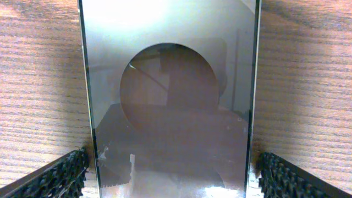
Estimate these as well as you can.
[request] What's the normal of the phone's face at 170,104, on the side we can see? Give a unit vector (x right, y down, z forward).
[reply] (-0.03, 0.18, -0.98)
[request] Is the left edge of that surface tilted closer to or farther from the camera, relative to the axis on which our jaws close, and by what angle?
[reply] Farther from the camera by 1°
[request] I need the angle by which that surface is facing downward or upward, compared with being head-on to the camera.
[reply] Downward by 12°
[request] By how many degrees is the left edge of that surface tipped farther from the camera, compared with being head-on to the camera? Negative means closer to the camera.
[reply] 3
